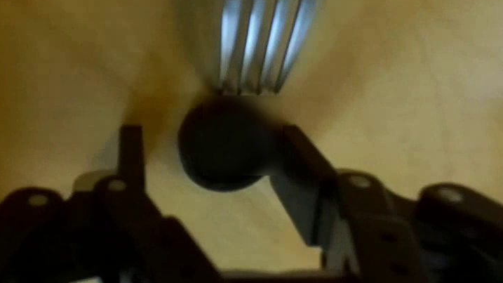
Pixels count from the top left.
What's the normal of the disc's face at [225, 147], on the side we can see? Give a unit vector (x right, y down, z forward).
[0.18, 0.45, -0.87]

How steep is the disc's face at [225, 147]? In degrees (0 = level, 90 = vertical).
4 deg

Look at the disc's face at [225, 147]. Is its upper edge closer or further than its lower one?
closer

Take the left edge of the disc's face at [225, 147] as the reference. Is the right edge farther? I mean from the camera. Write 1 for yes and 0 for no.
1

